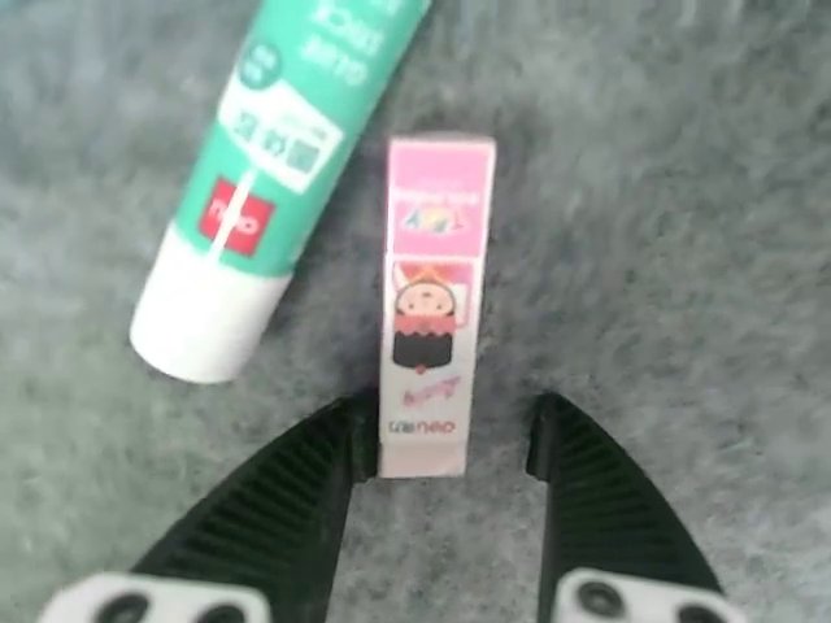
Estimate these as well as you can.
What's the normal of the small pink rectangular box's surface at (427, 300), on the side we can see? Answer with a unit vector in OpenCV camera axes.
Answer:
[0.07, 0.41, -0.91]
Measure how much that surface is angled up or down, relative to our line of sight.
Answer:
23° down
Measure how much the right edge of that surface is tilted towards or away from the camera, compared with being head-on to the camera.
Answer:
6° away from the camera
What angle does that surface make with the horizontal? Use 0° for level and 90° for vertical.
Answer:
3°
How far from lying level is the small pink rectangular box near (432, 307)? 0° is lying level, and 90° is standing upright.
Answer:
2°
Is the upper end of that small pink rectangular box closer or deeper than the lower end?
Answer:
closer
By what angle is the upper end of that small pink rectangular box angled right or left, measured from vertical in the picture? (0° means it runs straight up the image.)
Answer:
3° right
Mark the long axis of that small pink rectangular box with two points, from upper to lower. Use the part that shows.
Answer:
(442, 133) and (421, 480)
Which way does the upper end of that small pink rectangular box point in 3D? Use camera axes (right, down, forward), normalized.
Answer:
[0.04, -0.91, -0.41]
